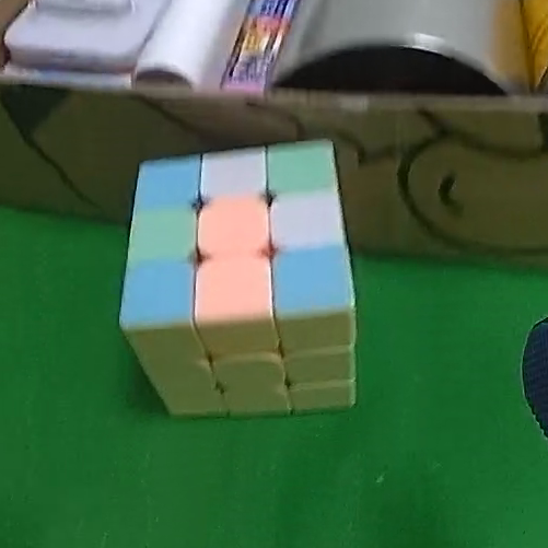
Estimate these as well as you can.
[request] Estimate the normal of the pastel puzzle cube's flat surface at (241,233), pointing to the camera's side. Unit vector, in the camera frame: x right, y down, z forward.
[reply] [-0.12, -0.58, -0.81]
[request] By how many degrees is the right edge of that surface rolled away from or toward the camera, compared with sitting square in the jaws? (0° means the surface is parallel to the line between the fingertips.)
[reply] toward by 9°
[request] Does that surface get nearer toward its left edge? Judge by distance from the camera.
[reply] no
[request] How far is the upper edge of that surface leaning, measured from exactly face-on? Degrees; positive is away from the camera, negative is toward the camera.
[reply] 39
